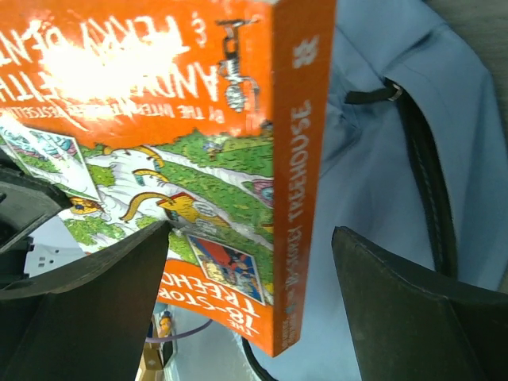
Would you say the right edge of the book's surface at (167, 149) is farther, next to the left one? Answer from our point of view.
no

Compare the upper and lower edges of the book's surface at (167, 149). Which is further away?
the lower edge

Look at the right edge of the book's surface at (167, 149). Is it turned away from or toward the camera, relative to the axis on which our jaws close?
toward the camera

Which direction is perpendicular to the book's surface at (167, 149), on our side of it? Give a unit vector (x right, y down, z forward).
x=-0.34, y=0.65, z=-0.68

